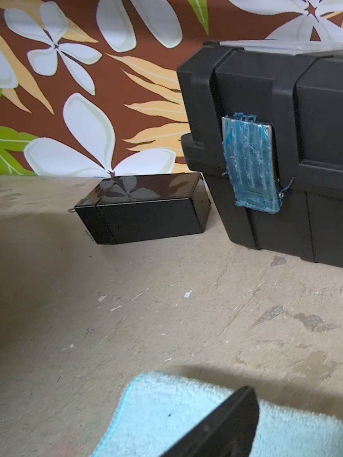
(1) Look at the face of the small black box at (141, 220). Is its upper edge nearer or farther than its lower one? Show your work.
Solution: Normal (right, down, forward): (-0.21, 0.54, -0.81)
Result: nearer
